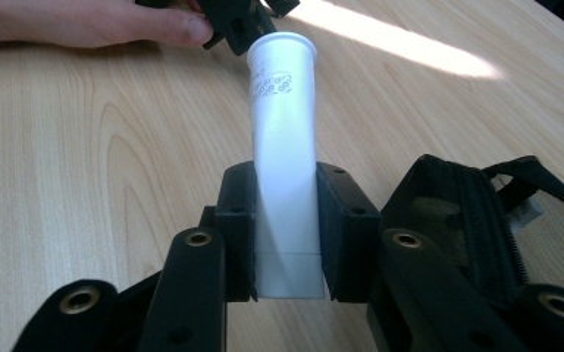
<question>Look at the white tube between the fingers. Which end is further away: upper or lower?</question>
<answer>Upper.</answer>
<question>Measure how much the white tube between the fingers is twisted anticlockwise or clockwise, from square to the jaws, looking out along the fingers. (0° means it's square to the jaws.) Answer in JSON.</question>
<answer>{"direction": "none", "degrees": 0}</answer>
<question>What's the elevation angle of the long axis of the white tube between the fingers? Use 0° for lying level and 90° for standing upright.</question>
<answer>13°.</answer>
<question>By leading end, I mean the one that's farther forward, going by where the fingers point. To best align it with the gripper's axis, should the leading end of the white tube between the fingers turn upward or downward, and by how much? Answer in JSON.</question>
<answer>{"turn": "down", "degrees": 54}</answer>
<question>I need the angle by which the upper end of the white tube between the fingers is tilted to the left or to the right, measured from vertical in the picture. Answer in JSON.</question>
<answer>{"direction": "left", "degrees": 2}</answer>
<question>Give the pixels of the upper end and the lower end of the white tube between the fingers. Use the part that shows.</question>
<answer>(x=280, y=32) and (x=289, y=297)</answer>
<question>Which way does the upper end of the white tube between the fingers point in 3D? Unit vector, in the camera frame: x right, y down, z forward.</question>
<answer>[-0.03, -0.95, 0.31]</answer>
